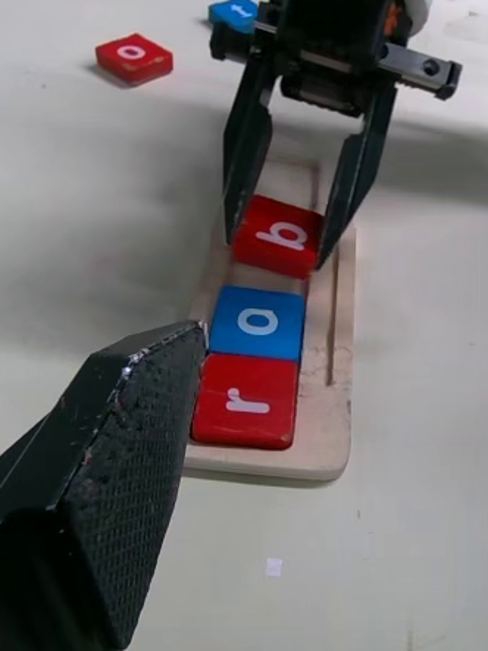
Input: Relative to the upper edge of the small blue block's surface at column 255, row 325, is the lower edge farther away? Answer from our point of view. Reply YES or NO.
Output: NO
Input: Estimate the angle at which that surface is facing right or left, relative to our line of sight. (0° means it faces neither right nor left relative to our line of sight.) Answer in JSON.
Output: {"direction": "right", "degrees": 5}
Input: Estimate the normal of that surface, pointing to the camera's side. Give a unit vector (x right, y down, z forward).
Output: (0.05, -0.61, -0.79)
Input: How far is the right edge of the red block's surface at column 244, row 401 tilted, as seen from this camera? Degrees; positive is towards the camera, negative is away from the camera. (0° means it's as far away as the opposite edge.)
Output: -5
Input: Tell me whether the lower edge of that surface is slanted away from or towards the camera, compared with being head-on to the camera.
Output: Towards
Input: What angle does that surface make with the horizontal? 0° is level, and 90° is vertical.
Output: 2°
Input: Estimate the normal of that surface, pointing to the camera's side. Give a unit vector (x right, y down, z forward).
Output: (0.08, -0.61, -0.79)
